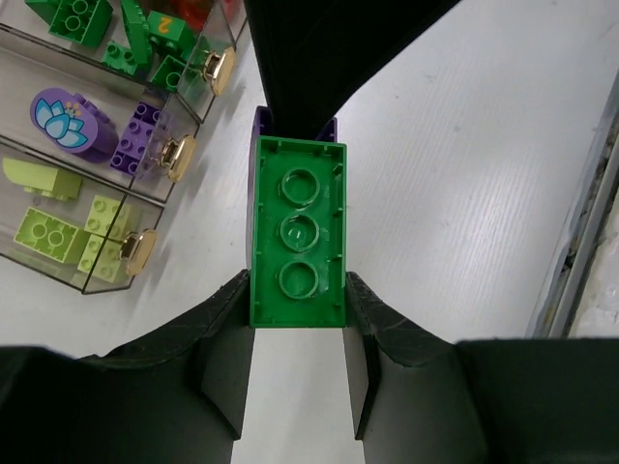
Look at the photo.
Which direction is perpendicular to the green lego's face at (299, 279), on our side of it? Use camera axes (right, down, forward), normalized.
x=0.18, y=-0.20, z=-0.96
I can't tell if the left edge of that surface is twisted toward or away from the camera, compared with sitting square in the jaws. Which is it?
Toward.
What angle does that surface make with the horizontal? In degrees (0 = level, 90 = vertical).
14°.
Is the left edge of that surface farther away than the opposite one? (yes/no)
No.
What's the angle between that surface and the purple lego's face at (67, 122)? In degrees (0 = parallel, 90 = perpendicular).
13°.
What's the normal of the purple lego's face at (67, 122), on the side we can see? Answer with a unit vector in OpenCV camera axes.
x=0.00, y=-0.07, z=-1.00
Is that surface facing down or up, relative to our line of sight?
Up.
